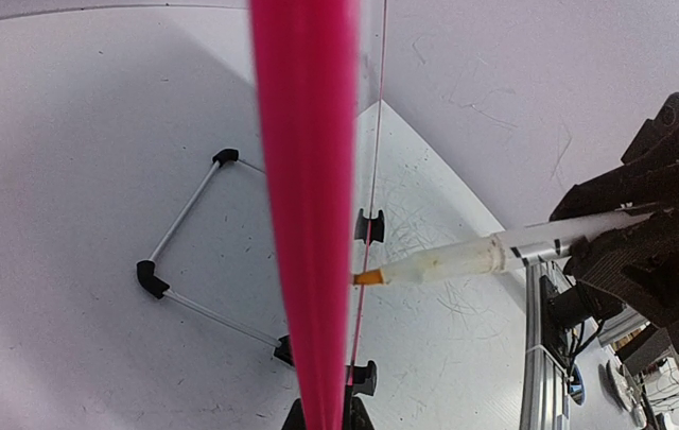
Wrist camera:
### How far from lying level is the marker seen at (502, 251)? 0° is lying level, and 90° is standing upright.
45°

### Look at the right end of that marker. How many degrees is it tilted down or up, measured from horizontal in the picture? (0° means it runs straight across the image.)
up by 14°

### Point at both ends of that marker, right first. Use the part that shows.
(650, 210) and (354, 285)

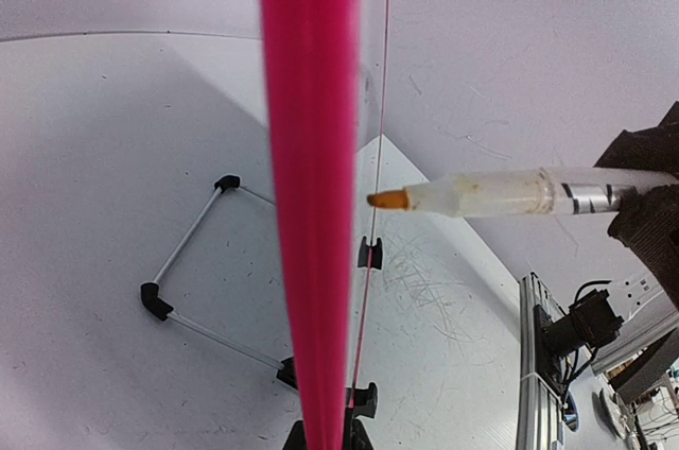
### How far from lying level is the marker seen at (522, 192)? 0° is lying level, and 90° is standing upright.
40°

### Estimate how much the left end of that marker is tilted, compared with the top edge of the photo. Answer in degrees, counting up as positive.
-4

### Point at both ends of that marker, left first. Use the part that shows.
(368, 206) and (678, 184)

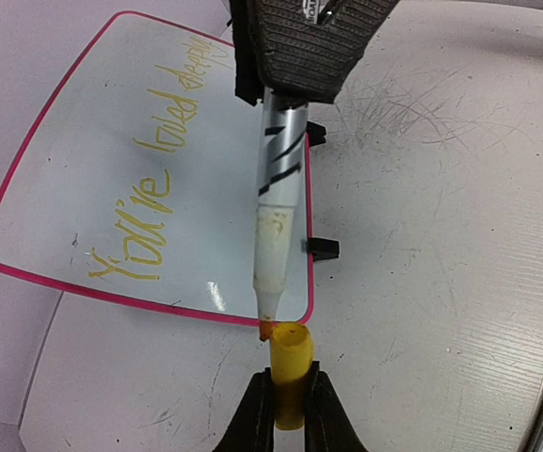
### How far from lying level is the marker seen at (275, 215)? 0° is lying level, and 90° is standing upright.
37°

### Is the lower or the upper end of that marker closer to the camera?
upper

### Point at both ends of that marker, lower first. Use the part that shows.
(264, 340) and (289, 90)

